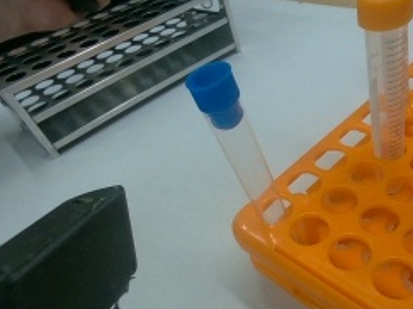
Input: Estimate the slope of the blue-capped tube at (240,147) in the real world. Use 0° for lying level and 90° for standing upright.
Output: 83 degrees
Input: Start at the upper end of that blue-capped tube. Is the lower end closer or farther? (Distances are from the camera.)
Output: farther
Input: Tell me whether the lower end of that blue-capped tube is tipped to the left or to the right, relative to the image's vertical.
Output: right
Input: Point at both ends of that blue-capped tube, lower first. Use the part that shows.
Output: (274,222) and (203,66)
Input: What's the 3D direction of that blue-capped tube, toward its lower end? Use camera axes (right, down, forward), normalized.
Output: (0.38, 0.68, 0.63)
